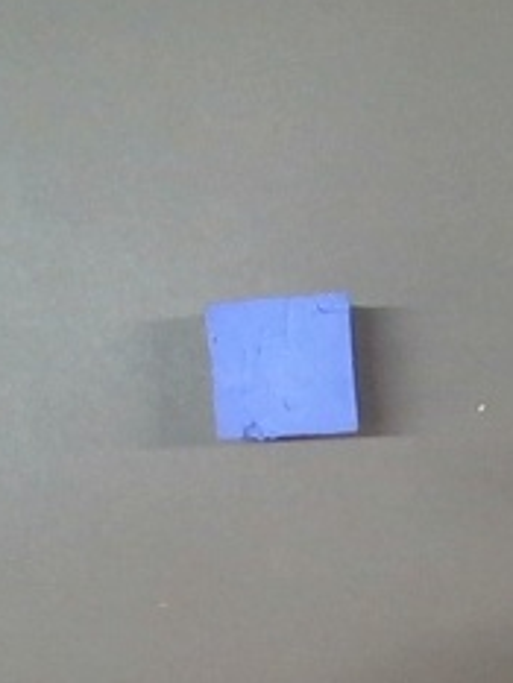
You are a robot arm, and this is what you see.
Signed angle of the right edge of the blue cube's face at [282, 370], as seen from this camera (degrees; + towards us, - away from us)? 4
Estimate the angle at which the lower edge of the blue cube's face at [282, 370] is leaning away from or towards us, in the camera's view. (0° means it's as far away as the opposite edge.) 3° towards.
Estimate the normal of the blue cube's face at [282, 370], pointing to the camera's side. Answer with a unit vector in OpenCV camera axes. (-0.08, -0.08, -0.99)
